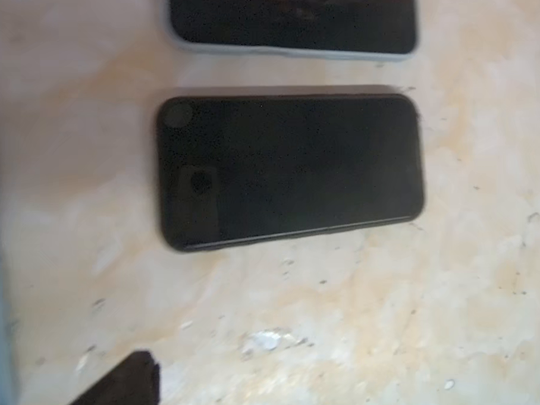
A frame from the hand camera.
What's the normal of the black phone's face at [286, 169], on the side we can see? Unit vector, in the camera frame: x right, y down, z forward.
x=0.17, y=0.03, z=-0.98

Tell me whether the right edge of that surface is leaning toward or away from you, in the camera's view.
Away from me.

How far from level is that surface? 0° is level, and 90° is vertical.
1°.

